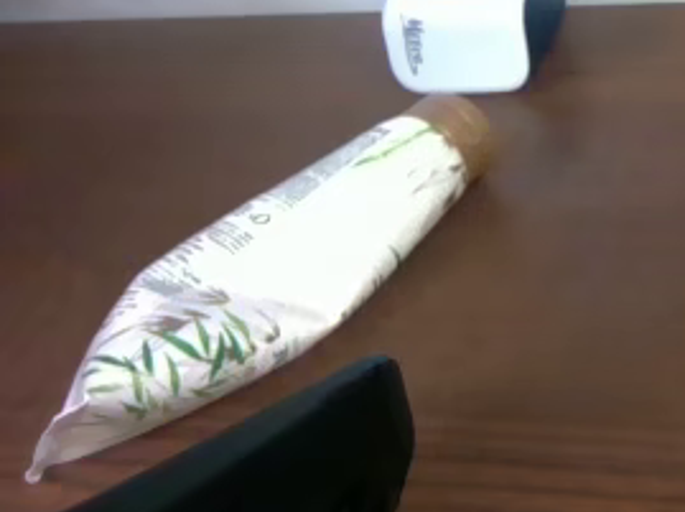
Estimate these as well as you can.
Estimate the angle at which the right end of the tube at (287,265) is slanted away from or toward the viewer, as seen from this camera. away from the viewer by 25°
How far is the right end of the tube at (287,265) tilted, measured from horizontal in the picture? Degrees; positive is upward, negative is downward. 38
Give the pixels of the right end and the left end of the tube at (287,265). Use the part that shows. (481,112) and (19,474)
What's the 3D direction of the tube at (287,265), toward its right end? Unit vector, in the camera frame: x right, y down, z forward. (0.66, -0.61, 0.43)
